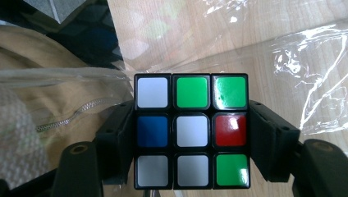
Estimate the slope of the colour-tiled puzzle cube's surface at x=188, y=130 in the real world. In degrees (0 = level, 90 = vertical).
16°
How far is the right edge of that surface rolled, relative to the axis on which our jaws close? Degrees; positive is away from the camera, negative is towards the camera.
-1
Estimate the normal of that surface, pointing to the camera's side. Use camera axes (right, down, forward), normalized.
(-0.01, -0.09, -1.00)
